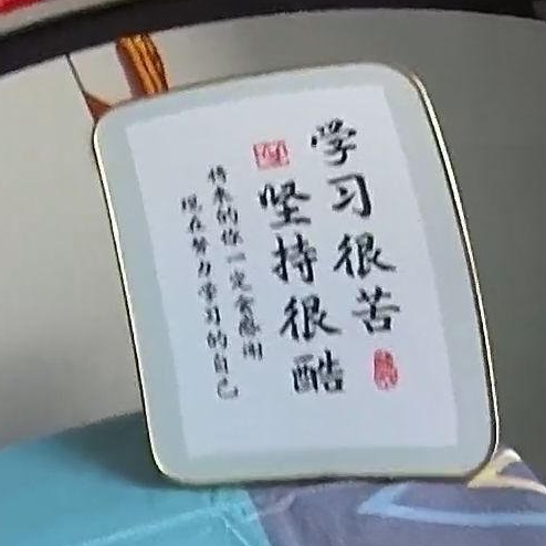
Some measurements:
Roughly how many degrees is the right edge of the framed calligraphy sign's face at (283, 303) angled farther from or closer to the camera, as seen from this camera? 9° closer
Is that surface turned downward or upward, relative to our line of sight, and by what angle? 10° up
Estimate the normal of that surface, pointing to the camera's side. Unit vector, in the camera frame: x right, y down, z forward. [-0.17, -0.21, -0.96]
